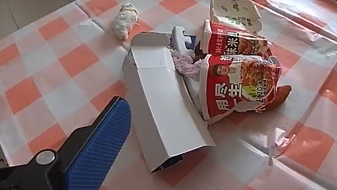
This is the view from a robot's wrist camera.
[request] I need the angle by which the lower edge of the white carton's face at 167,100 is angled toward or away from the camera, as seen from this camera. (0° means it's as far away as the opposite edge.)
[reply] 36 degrees toward
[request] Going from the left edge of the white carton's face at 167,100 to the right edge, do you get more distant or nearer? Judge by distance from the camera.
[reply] more distant
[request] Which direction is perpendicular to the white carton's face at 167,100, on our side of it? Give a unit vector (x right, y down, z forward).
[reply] [0.24, -0.59, -0.77]
